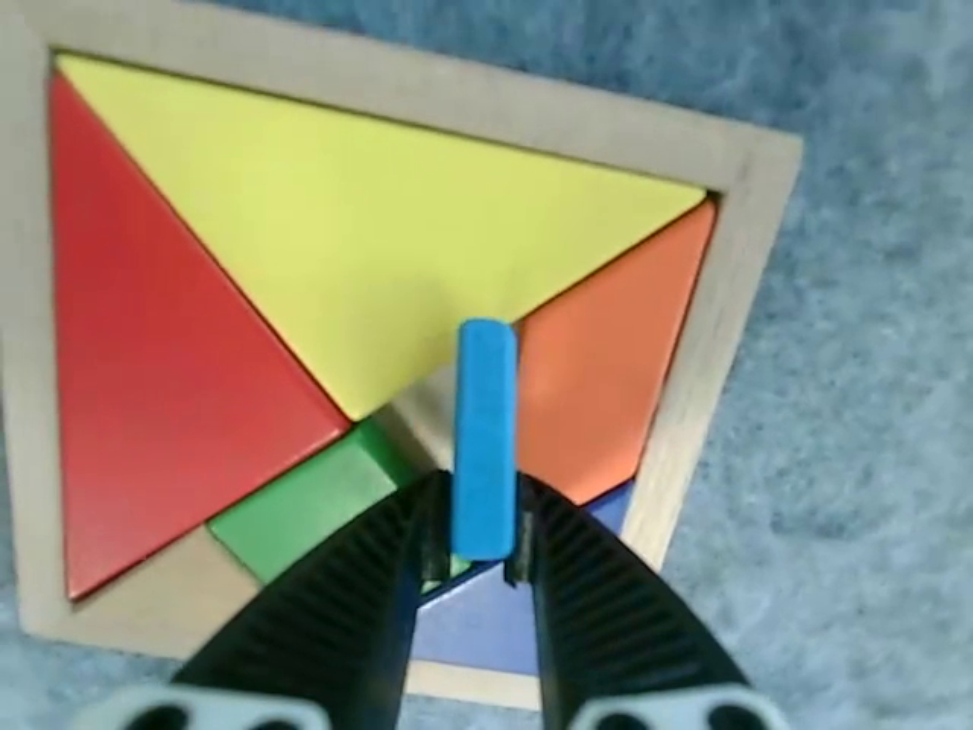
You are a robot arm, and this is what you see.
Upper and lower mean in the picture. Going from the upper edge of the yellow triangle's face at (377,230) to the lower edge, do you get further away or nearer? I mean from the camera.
further away
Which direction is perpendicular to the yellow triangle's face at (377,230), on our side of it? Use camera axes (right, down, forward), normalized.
(0.00, 0.34, -0.94)
